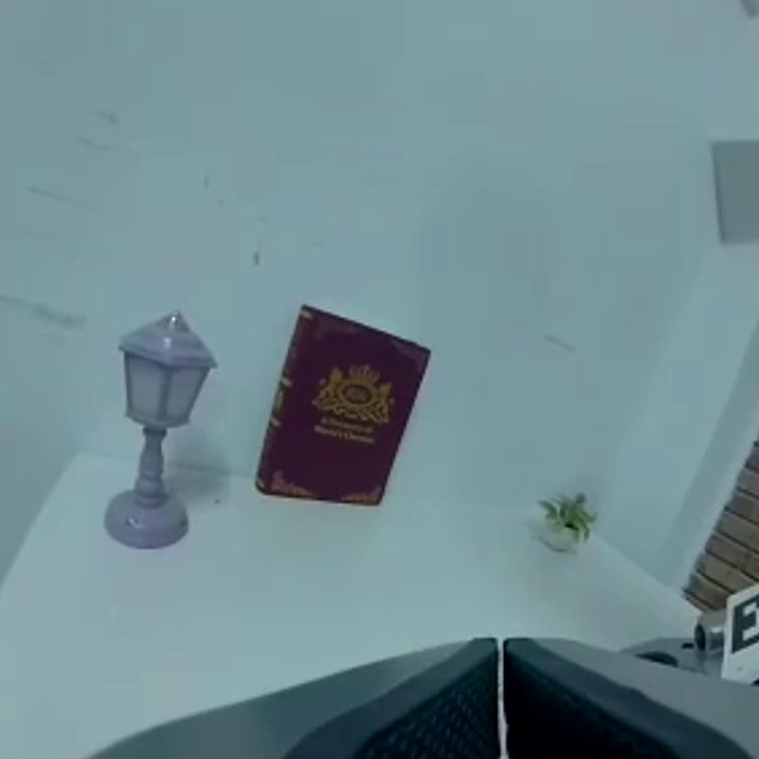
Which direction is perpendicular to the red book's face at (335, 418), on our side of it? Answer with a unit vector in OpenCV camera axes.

x=0.31, y=0.21, z=-0.93

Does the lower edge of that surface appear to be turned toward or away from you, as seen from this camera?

Away.

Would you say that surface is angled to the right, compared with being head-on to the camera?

Yep.

